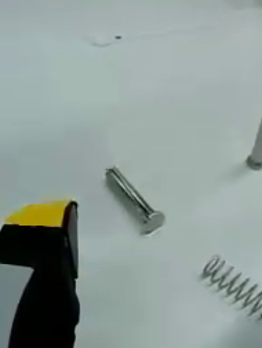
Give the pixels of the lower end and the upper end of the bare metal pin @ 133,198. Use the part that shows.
159,227 and 108,168
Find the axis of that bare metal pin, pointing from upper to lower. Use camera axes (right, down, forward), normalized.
(0.52, 0.60, -0.61)
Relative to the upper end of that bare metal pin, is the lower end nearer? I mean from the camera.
yes
